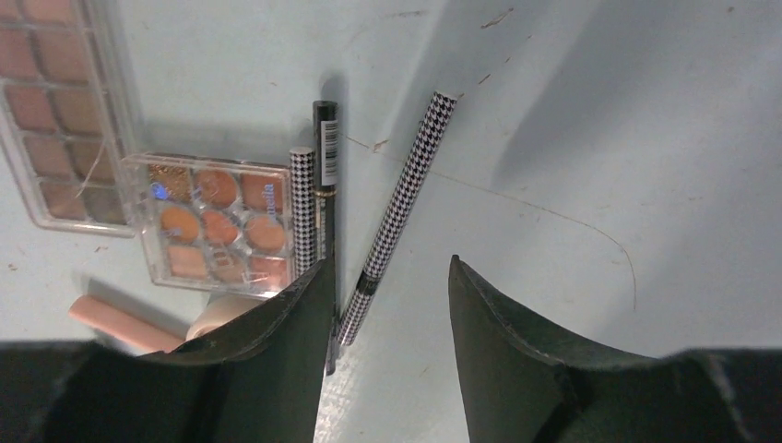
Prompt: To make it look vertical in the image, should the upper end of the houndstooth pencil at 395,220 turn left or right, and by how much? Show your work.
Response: Ends: upper 447,95; lower 342,344
Result: Turn it 23° left

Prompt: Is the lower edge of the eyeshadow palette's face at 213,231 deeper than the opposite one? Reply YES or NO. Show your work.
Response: Normal (right, down, forward): x=-0.13, y=0.44, z=-0.89
Result: YES

